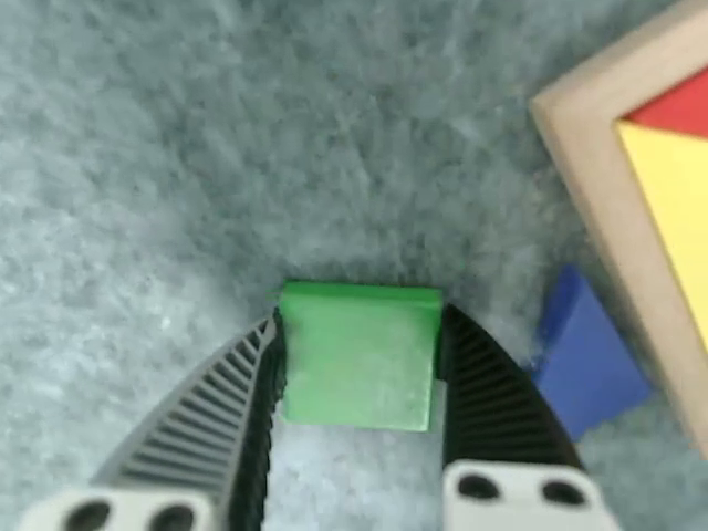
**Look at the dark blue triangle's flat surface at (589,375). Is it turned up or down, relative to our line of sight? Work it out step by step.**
Normal (right, down, forward): (0.13, 0.48, -0.87)
Result: Down

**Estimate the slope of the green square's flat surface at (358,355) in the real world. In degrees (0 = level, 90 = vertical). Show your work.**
Normal (right, down, forward): (-0.03, 0.41, -0.91)
Up: (0.07, 0.49, -0.87)
Result: 8°

